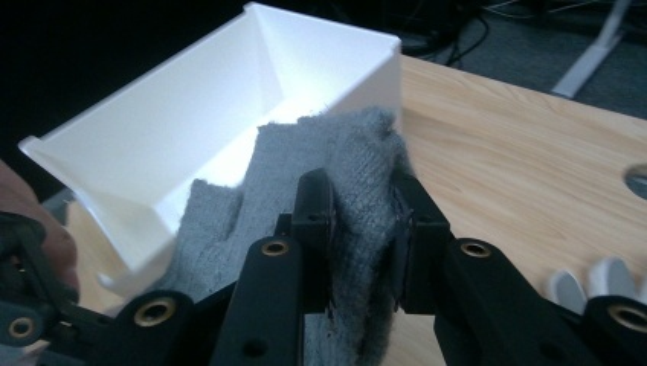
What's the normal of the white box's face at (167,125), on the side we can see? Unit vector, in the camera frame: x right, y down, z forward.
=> x=0.71, y=0.42, z=-0.56
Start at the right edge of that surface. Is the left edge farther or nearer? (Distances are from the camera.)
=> Nearer.
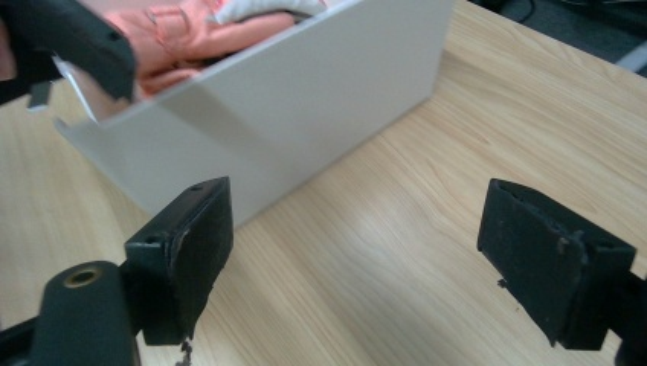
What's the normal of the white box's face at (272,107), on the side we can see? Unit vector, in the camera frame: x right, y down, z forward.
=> x=0.62, y=0.63, z=-0.47
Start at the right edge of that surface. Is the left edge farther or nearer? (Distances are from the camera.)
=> Nearer.
